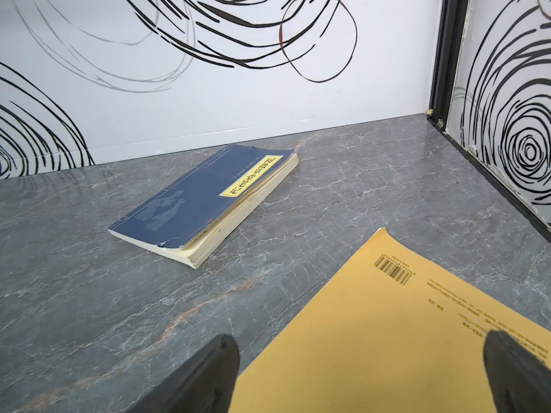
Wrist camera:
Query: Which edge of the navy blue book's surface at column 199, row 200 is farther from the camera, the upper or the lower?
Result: the upper edge
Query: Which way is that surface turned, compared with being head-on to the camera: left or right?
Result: left
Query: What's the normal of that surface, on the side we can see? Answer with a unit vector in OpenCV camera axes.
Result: (-0.32, -0.77, -0.55)
